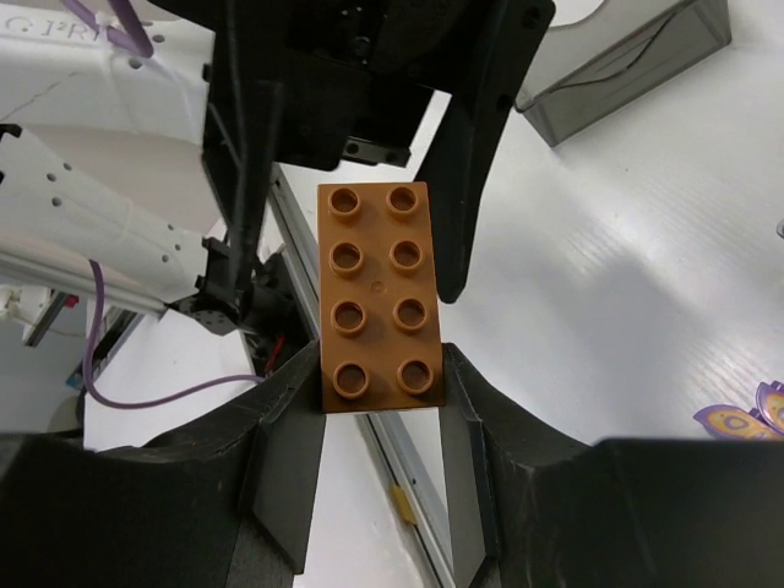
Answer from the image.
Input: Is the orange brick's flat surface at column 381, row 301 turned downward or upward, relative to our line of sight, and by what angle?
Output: up by 15°
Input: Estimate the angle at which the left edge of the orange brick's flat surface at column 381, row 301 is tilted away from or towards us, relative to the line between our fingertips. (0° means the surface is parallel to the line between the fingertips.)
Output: towards by 2°
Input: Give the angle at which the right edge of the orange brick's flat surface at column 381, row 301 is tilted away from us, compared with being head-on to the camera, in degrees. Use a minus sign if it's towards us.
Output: -1
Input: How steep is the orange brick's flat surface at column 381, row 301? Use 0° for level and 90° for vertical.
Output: 41°
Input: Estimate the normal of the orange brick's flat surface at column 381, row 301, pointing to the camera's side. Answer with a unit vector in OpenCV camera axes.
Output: (0.01, -0.27, -0.96)
